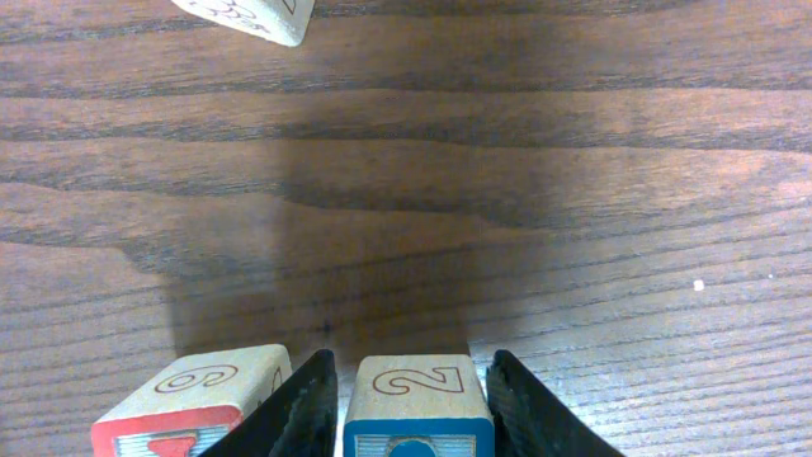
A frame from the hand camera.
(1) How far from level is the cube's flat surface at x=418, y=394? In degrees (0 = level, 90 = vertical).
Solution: 88 deg
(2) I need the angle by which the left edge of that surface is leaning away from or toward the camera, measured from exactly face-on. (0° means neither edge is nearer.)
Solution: away from the camera by 3 deg
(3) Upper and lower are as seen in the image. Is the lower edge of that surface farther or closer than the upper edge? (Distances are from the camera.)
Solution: closer
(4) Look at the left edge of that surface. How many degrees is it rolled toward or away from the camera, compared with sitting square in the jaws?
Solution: away from the camera by 2 deg
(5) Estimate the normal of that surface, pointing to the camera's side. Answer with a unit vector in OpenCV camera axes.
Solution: x=-0.03, y=-1.00, z=-0.08
